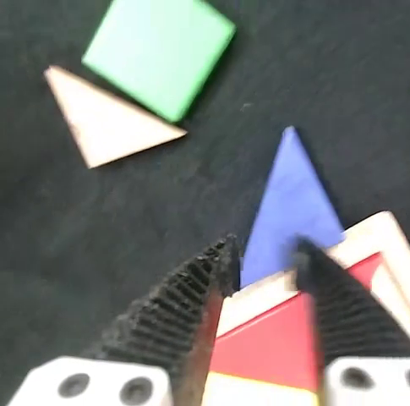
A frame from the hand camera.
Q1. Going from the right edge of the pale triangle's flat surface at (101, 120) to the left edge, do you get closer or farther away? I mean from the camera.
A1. farther away

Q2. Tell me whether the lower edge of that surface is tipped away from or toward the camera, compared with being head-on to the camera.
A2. away

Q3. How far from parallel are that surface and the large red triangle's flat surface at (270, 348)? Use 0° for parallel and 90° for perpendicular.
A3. 3 degrees

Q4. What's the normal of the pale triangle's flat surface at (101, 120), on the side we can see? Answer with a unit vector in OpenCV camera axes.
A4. (-0.19, 0.36, -0.91)

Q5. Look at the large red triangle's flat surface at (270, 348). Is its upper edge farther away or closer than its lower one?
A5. closer

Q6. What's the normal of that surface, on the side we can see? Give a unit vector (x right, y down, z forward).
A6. (-0.14, 0.37, -0.92)

